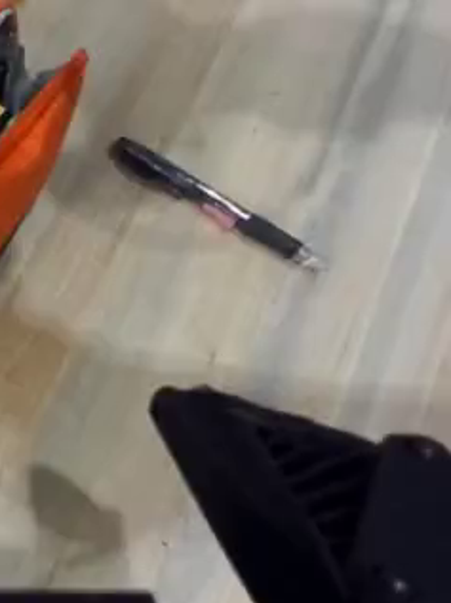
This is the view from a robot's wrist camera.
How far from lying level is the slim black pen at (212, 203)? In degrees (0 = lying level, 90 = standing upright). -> 1°.
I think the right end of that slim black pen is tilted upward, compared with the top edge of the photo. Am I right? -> Nope.
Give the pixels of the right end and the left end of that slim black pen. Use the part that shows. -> (322, 267) and (111, 145)
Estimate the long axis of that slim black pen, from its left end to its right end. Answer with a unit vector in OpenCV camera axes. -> x=0.81, y=0.58, z=0.08
